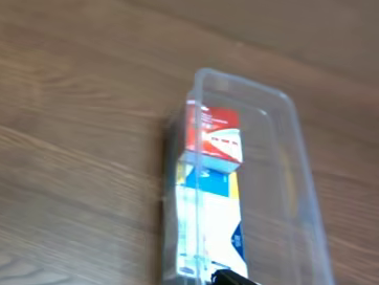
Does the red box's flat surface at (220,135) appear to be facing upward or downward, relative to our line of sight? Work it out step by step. Normal (right, down, forward): [0.41, -0.56, -0.72]
Result: upward
